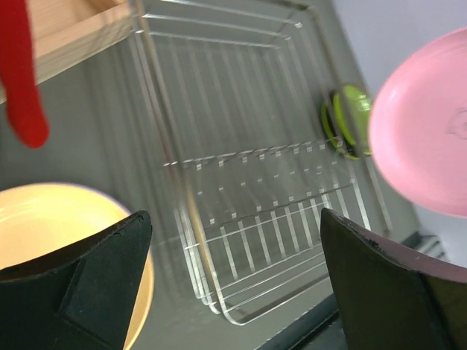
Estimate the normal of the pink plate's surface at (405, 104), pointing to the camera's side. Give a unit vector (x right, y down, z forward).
x=-0.44, y=0.27, z=-0.86
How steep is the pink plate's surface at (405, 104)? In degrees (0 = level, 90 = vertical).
66°
